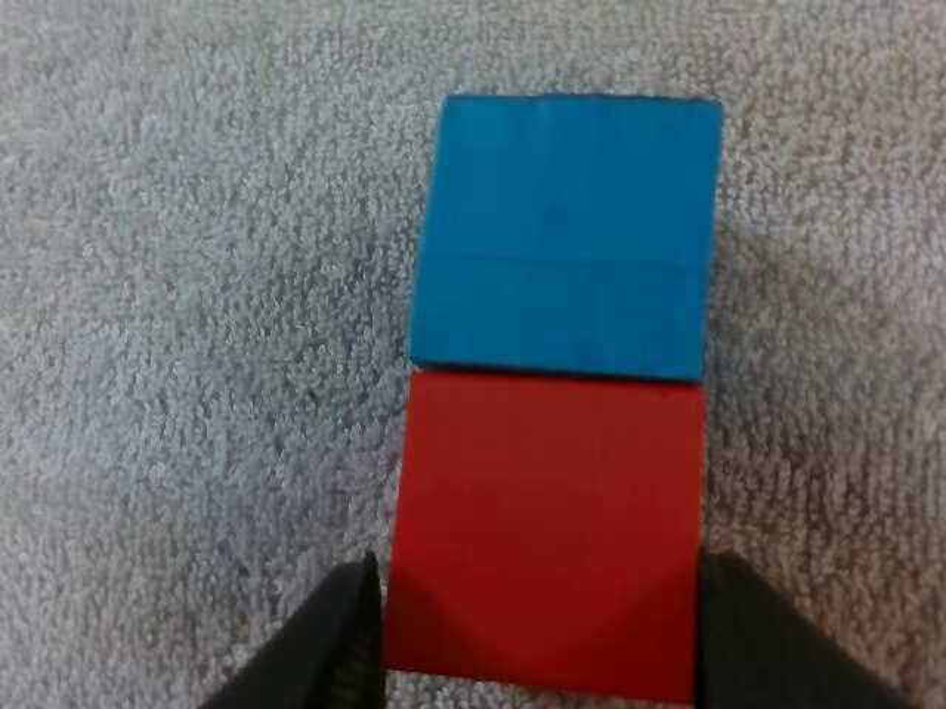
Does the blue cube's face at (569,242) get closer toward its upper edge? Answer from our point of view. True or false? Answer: false
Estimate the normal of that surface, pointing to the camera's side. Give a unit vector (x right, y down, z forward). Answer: (-0.19, -0.25, -0.95)
